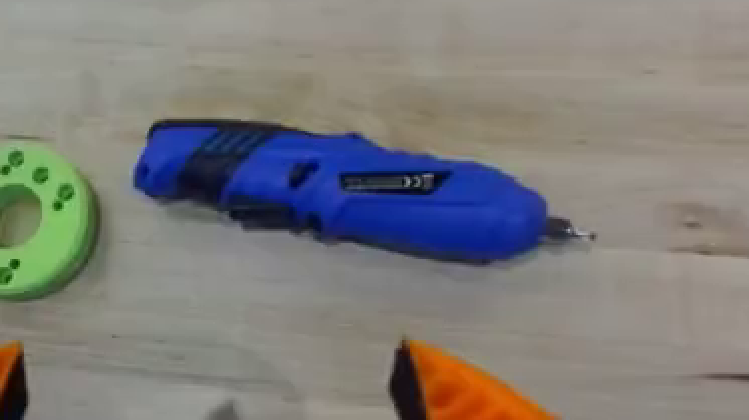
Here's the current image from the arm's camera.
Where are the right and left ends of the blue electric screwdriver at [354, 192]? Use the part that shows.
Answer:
[593, 238] and [138, 150]
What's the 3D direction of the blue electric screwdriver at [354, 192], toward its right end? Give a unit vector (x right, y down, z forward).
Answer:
x=0.97, y=0.21, z=-0.07
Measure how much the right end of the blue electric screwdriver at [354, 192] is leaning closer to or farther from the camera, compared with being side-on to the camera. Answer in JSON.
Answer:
{"direction": "closer", "degrees": 6}
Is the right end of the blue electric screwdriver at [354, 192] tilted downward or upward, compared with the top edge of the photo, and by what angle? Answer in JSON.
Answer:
{"direction": "down", "degrees": 11}
